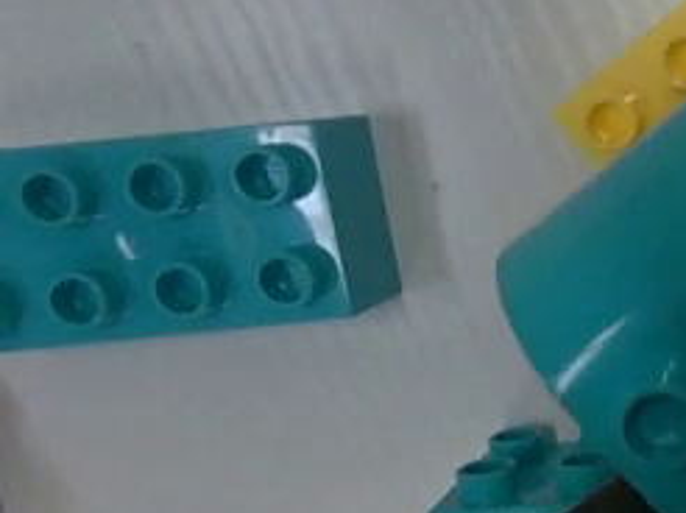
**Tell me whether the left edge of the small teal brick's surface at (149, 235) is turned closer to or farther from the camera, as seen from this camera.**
Farther from the camera

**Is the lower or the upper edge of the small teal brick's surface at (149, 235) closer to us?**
The upper edge

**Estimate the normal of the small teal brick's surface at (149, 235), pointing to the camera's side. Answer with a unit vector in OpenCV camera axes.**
x=-0.39, y=0.19, z=-0.90

